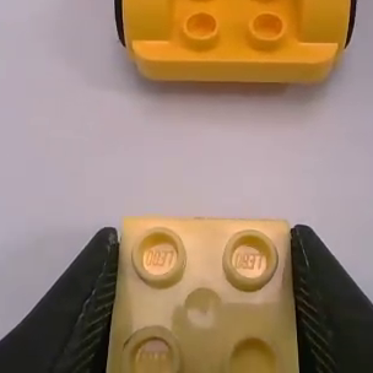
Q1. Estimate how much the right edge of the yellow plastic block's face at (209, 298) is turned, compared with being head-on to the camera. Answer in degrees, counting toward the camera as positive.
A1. 0

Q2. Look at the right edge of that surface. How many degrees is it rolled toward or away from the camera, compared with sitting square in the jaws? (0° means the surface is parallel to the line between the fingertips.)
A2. Toward by 2 degrees

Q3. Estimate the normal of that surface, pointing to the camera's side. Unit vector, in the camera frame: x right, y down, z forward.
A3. [-0.05, -0.32, -0.95]

